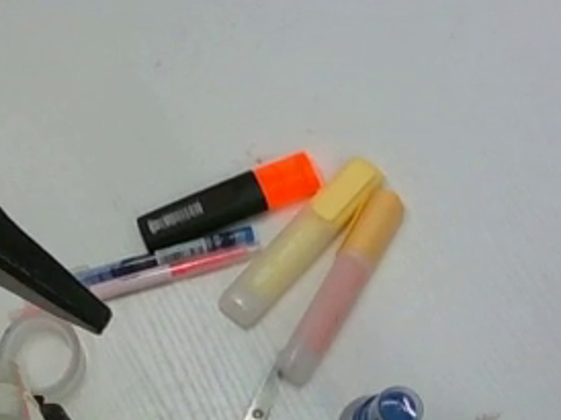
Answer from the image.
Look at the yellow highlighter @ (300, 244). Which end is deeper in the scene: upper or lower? Upper.
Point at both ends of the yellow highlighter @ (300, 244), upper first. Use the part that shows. (373, 165) and (231, 318)
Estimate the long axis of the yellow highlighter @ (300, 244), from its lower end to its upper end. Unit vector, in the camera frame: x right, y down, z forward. (0.64, -0.72, 0.26)
